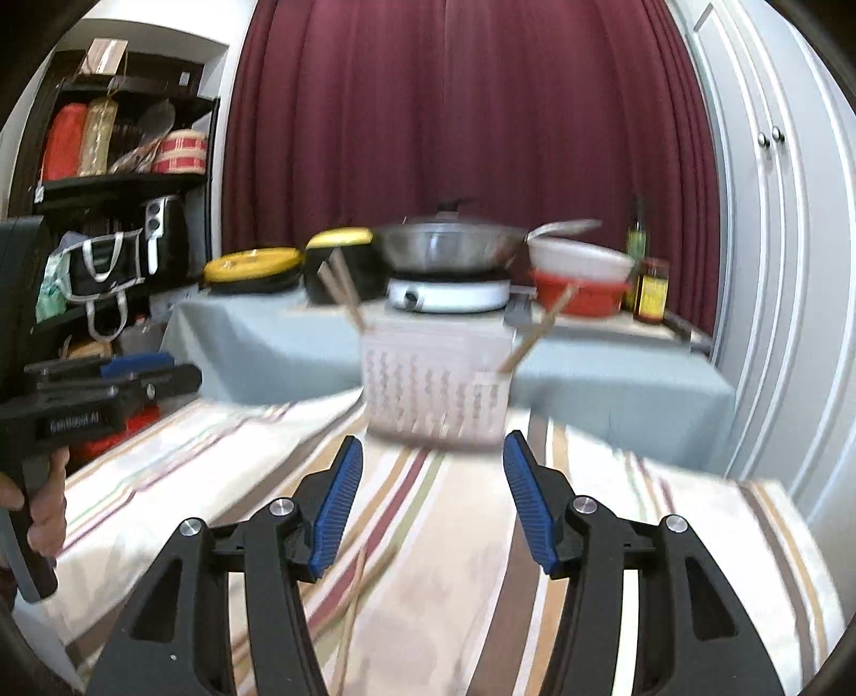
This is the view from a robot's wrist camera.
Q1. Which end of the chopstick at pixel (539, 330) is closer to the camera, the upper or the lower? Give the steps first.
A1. Ends: lower (501, 374); upper (576, 286)
Axis, upper to lower (right, down, forward): (-0.35, 0.62, 0.70)
Result: upper

